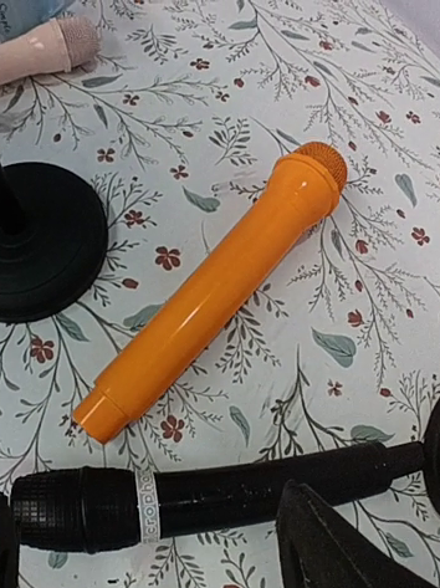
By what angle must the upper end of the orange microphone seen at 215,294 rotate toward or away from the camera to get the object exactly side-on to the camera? Turn it toward the camera by 23°
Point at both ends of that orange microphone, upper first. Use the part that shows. 334,149 and 90,434
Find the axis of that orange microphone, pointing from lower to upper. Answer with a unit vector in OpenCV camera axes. [0.61, -0.72, 0.33]
